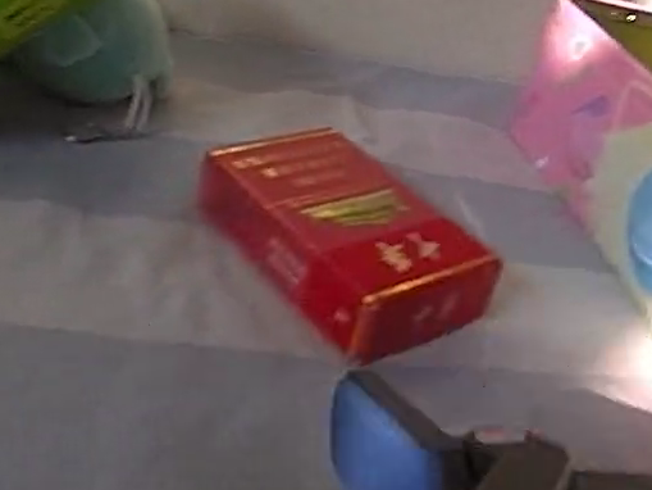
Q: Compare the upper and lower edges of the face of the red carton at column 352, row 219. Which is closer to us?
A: Lower
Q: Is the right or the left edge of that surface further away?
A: Right
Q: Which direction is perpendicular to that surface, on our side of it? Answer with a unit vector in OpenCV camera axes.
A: x=0.21, y=-0.81, z=-0.55
